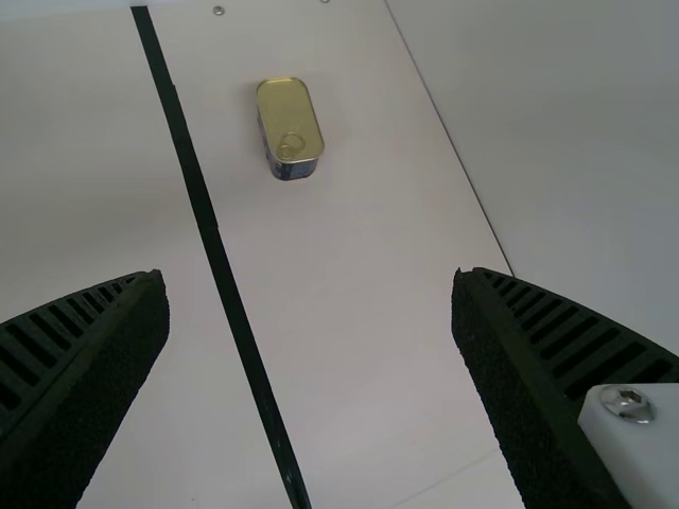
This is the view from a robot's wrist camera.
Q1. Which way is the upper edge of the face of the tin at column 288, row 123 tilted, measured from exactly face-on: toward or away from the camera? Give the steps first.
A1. Normal (right, down, forward): x=0.18, y=-0.24, z=-0.95
Result: away from the camera

